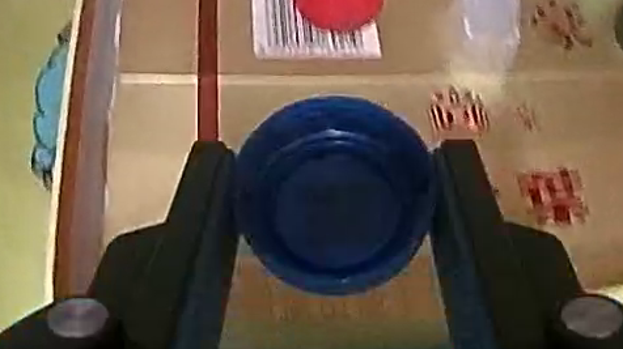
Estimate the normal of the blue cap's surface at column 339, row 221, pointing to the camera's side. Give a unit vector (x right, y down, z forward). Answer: (-0.04, -0.11, -0.99)
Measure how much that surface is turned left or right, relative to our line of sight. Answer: 0°
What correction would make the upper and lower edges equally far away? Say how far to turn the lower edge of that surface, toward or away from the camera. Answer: turn it 3° away from the camera
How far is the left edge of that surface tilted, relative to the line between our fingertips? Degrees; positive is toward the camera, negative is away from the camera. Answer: -1
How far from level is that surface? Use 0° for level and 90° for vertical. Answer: 26°
